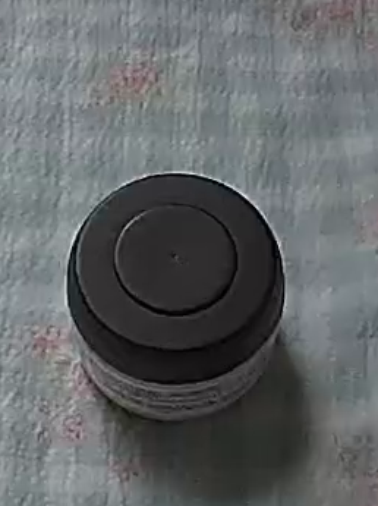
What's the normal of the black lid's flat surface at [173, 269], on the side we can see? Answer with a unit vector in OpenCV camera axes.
x=0.07, y=-0.45, z=-0.89
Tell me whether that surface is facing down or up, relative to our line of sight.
up
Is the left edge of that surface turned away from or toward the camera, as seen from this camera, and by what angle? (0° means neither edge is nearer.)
3 degrees toward the camera
